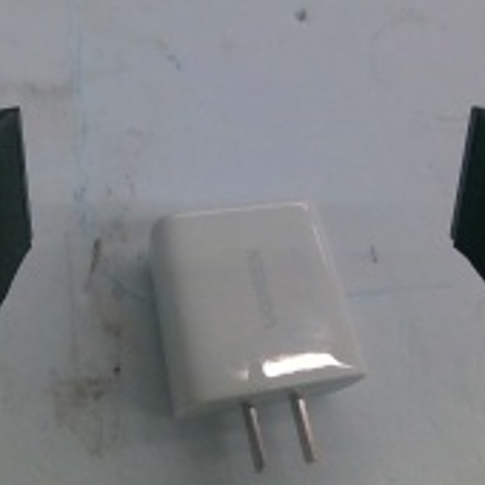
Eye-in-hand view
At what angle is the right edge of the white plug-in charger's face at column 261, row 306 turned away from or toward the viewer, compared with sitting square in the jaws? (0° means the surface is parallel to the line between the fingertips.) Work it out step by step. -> Normal (right, down, forward): x=0.17, y=-0.37, z=-0.91
Line between the fingertips: x=1.00, y=-0.01, z=0.09
Result: Away by 6 degrees.
